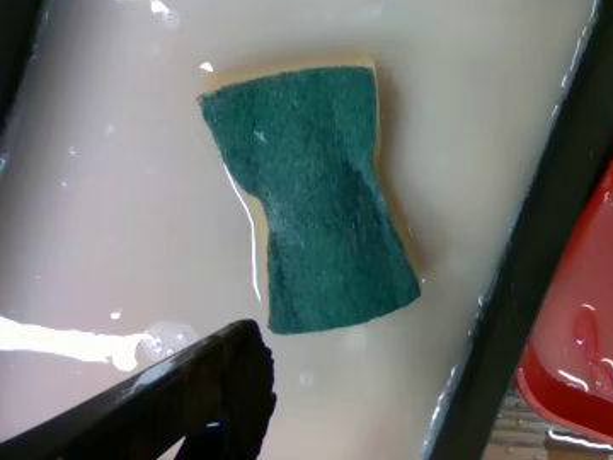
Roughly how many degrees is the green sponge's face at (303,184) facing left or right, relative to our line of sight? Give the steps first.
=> Normal (right, down, forward): (-0.04, 0.29, -0.95)
Result: 3 deg left
